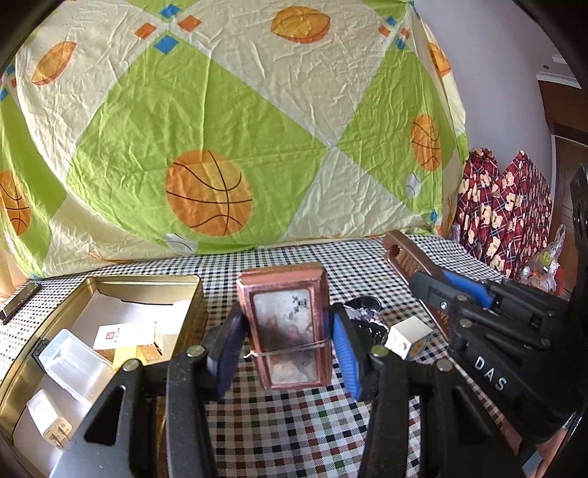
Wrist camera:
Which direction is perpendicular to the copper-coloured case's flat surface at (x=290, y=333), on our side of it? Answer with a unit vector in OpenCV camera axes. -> x=0.05, y=0.11, z=-0.99
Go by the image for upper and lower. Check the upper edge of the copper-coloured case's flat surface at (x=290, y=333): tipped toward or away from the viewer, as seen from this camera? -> toward
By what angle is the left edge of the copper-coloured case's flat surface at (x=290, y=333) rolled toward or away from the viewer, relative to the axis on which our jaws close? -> 0 degrees
